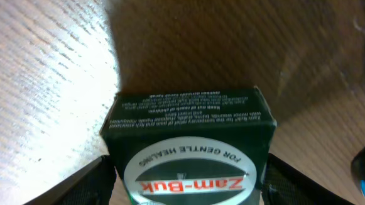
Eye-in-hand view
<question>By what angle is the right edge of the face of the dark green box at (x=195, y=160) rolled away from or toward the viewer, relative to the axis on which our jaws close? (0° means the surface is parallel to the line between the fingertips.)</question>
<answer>1° away from the viewer.</answer>
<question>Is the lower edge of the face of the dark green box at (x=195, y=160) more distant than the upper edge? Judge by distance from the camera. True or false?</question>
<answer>True.</answer>
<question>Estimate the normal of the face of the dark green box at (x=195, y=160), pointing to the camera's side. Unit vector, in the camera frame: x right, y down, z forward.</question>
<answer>[0.02, 0.48, -0.88]</answer>
